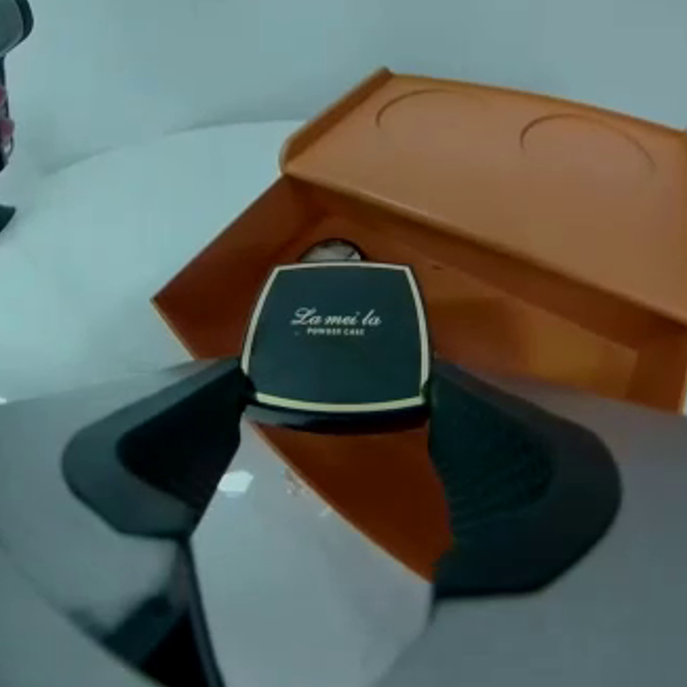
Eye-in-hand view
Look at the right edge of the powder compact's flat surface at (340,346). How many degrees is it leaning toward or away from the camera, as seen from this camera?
Toward the camera by 7°

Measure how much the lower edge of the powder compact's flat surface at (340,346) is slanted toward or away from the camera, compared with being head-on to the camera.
Toward the camera by 28°

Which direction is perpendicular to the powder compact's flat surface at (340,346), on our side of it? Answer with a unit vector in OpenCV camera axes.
[-0.10, -0.47, -0.88]

